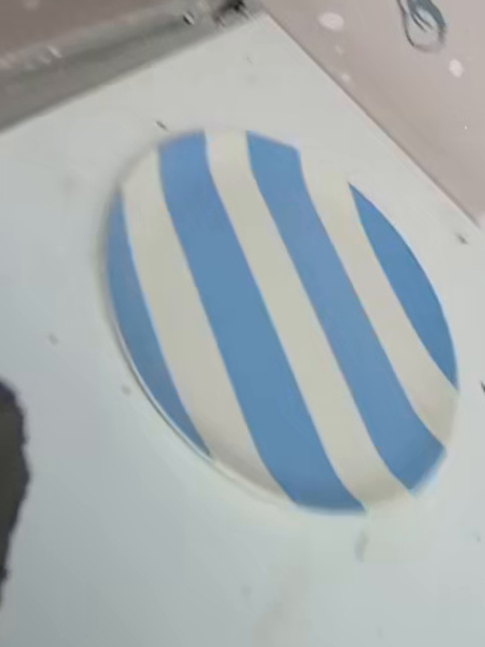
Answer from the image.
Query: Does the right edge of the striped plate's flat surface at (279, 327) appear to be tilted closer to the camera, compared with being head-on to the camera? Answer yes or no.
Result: No.
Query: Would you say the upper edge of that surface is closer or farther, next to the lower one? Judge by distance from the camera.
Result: Farther.
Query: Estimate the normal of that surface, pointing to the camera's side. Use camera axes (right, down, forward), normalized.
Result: x=0.48, y=-0.54, z=-0.69
